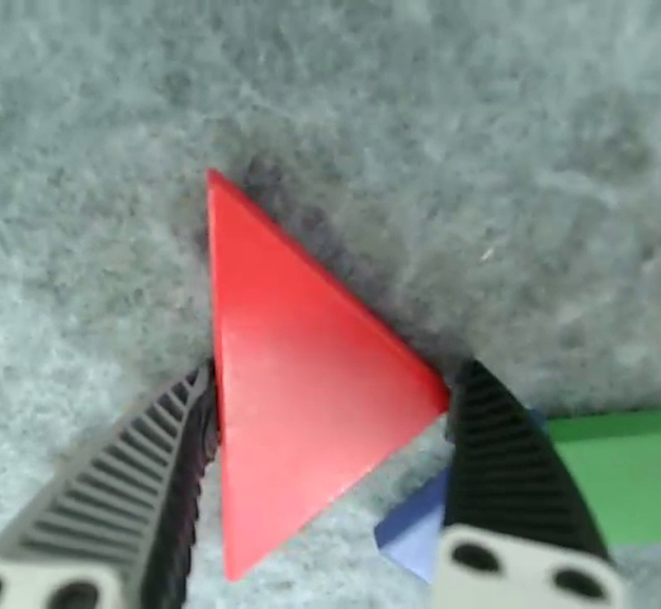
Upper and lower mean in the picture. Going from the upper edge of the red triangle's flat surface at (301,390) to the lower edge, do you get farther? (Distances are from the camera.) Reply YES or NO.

YES

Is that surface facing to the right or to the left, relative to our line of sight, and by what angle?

right by 7 degrees

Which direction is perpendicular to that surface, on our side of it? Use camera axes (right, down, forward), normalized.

x=0.14, y=0.43, z=-0.89

